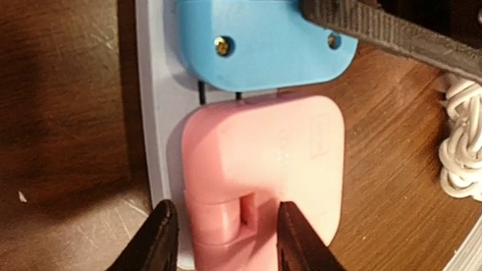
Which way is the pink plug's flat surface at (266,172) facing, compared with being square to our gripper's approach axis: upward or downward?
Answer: up
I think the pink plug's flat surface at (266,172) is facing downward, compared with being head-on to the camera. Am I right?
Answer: yep
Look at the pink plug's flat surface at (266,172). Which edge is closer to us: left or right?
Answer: left
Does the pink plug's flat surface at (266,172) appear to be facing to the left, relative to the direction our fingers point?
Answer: nope
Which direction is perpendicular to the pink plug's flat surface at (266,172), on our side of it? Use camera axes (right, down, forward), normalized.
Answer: x=0.47, y=0.21, z=-0.86
